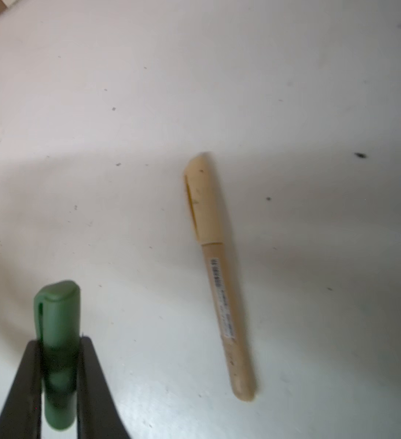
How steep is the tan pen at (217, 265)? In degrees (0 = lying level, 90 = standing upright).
1 deg

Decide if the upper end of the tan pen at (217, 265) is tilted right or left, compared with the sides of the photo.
Left

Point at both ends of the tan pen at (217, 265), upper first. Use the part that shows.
(192, 156) and (248, 401)

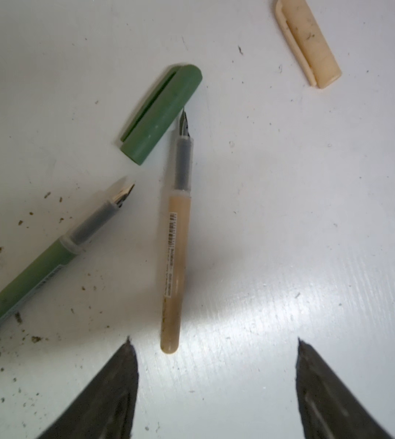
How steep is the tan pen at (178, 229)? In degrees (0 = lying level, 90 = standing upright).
1 deg

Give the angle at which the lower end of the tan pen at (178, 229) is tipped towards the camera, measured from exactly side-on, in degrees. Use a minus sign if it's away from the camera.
-2

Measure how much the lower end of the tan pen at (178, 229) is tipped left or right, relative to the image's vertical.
Left by 4 deg

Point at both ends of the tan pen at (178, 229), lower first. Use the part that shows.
(169, 353) and (187, 110)

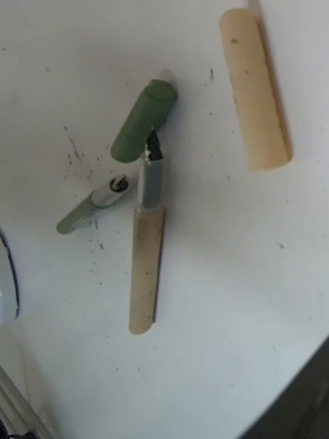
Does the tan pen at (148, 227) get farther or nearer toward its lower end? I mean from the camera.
Farther

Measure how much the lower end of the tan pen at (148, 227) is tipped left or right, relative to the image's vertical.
Left by 3 deg

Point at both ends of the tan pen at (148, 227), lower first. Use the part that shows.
(141, 334) and (154, 131)

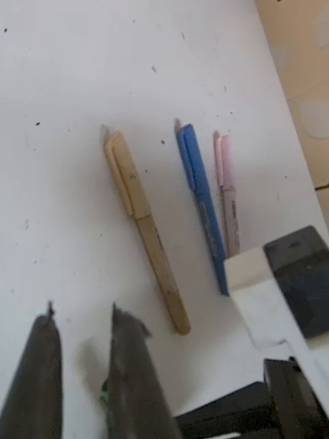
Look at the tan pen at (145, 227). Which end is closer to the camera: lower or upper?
The upper end

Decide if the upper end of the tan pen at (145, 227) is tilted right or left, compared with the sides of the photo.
Left

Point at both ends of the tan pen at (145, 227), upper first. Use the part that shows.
(109, 133) and (186, 334)

